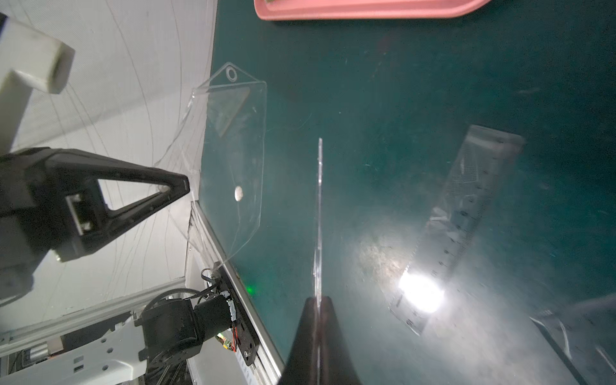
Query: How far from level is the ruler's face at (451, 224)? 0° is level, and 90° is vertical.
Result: 0 deg
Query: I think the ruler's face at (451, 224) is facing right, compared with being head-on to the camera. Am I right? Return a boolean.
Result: false
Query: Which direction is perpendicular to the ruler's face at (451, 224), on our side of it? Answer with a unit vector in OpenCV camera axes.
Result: [-0.72, 0.06, -0.69]
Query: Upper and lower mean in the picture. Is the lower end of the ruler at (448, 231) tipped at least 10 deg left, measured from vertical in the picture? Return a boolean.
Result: true
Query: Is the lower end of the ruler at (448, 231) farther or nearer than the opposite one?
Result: farther
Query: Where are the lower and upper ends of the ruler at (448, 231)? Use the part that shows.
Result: (403, 323) and (496, 130)
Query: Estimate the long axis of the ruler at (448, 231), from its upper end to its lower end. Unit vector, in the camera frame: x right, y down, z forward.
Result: [-0.24, 0.91, 0.33]
